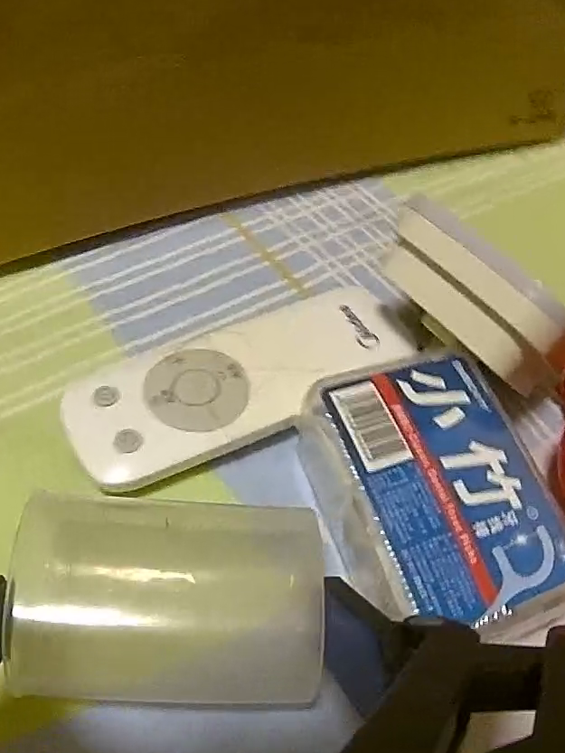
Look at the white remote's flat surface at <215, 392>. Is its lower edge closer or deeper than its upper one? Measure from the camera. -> Closer
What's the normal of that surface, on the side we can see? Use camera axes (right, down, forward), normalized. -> (0.11, -0.59, -0.80)
